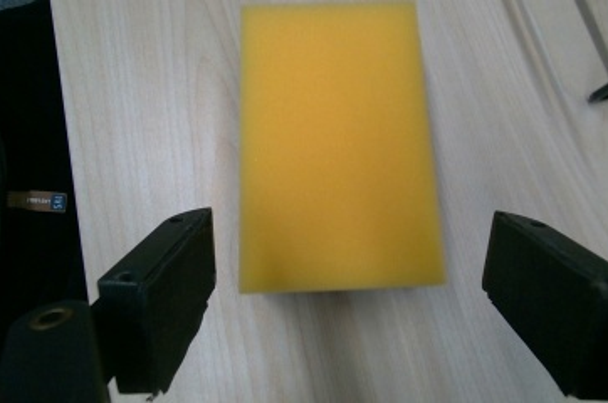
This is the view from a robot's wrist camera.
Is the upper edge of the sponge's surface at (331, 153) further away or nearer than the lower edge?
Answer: Further away.
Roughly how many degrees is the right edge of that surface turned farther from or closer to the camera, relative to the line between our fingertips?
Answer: Closer by 1°.
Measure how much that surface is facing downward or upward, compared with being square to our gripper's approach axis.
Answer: Up by 29°.
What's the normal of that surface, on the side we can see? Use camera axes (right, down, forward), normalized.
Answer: [-0.04, -0.20, -0.98]
